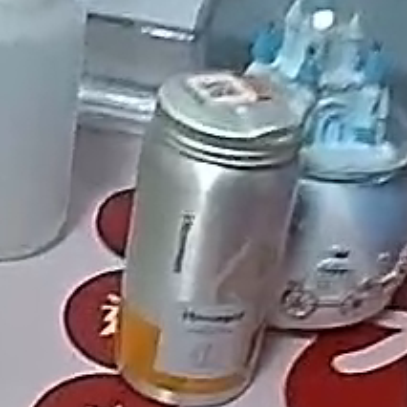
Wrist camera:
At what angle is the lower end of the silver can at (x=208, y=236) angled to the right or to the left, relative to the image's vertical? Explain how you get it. Ends: lower (x=189, y=405); upper (x=227, y=68)
Result: Left by 6 deg.
